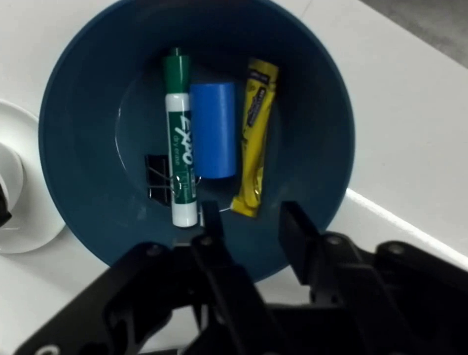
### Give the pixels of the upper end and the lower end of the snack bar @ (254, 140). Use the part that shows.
(263, 60) and (246, 216)

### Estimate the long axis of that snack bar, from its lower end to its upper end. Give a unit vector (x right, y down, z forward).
x=0.08, y=-0.93, z=-0.36

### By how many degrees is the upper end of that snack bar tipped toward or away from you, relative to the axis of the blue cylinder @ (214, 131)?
3 degrees toward

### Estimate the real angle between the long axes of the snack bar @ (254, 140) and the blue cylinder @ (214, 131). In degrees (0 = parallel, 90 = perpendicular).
6 degrees

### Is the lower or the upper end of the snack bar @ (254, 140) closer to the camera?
Upper

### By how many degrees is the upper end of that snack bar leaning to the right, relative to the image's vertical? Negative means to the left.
6

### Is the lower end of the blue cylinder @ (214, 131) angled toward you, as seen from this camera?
No

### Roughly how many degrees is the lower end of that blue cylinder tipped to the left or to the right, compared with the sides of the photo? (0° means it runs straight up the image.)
2 degrees right

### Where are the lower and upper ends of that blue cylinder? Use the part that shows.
(216, 179) and (213, 82)

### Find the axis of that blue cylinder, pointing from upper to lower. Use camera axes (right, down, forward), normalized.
x=0.01, y=0.95, z=0.31

